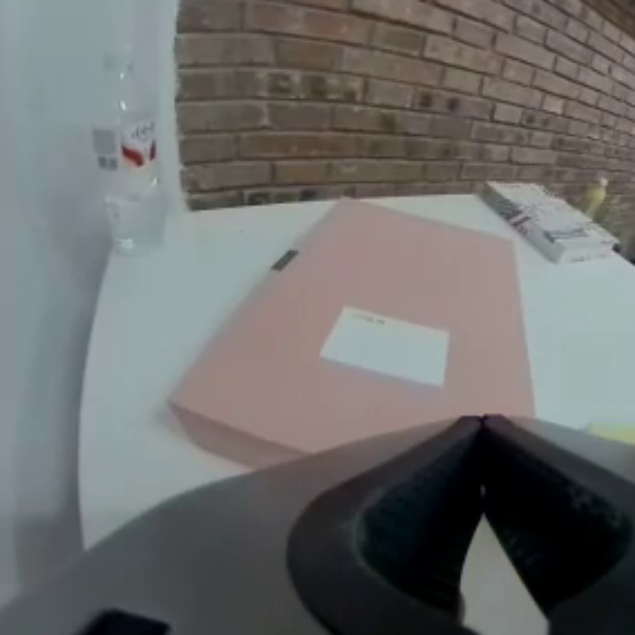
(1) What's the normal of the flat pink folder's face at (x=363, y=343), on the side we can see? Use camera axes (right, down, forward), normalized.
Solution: (-0.01, -0.71, -0.71)
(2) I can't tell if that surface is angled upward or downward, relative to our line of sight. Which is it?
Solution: upward
